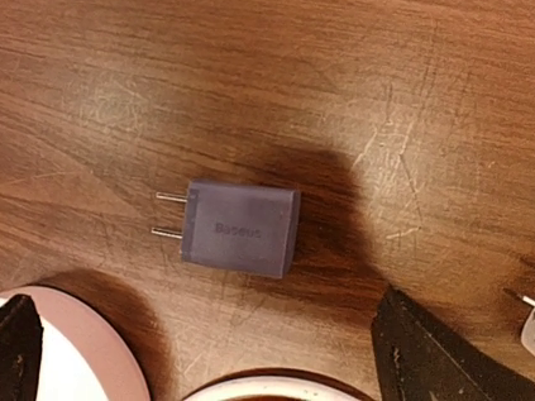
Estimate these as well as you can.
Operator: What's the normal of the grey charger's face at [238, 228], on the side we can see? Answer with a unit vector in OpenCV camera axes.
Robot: x=-0.15, y=0.03, z=-0.99
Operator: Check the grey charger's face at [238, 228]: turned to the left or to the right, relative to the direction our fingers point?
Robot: To the left.
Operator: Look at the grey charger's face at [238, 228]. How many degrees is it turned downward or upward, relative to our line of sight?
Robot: 5 deg downward.
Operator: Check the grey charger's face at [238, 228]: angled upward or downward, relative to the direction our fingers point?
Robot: Upward.
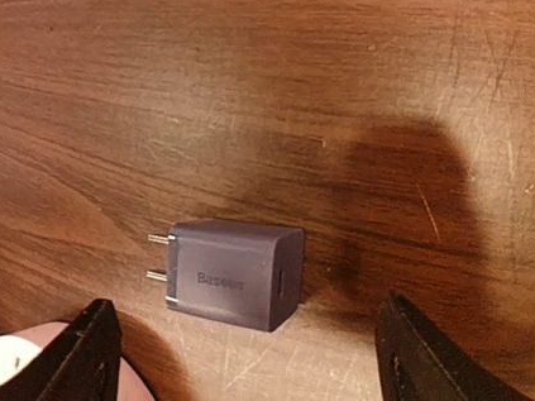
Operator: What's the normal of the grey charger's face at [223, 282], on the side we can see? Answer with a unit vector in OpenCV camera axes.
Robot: x=-0.35, y=0.05, z=-0.94
